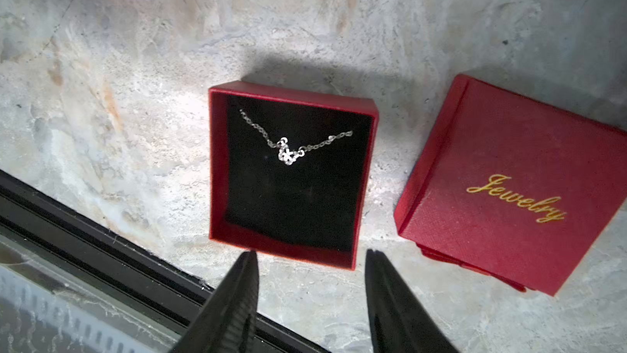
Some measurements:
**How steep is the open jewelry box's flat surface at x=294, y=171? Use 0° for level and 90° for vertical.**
1°

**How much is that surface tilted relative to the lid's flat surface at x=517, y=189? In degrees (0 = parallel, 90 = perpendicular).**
1°

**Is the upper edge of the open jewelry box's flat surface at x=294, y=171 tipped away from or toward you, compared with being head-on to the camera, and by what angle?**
Toward by 27°

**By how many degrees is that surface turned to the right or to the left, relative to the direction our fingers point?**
Left by 8°

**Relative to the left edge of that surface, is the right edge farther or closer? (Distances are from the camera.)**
Closer

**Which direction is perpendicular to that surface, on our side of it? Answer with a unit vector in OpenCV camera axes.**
(-0.12, 0.47, -0.88)

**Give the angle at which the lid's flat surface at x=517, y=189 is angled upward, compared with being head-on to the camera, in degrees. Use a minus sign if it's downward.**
-30

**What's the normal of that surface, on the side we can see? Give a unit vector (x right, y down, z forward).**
(-0.13, 0.45, -0.88)

